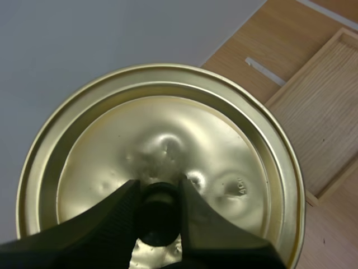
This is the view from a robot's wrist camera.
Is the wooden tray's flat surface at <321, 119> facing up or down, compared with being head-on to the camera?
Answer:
up
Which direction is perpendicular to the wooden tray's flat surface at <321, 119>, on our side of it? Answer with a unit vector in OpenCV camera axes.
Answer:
[-0.23, -0.26, -0.94]
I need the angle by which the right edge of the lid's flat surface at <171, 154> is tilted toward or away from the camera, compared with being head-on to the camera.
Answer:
toward by 3°
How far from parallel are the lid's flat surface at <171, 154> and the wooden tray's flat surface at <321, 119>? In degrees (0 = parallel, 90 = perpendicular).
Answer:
23°
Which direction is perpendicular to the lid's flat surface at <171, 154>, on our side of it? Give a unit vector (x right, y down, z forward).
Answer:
[-0.01, 0.06, -1.00]
